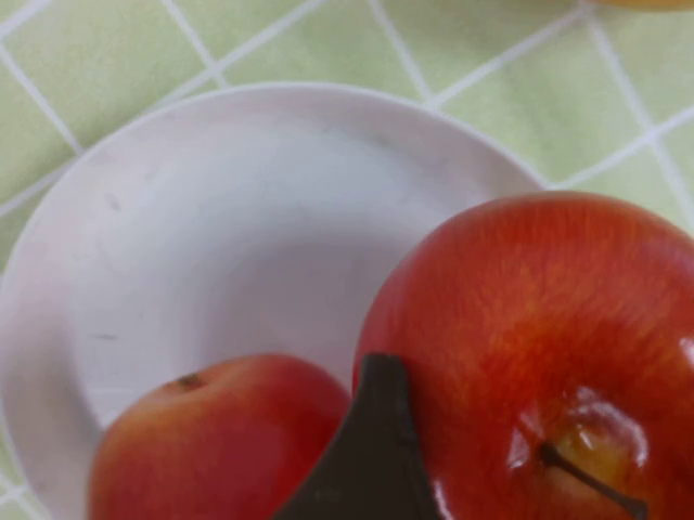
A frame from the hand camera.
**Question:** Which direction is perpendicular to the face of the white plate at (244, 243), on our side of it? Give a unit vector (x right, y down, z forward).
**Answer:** (-0.05, 0.27, -0.96)

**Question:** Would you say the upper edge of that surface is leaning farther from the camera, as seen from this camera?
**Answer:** nope

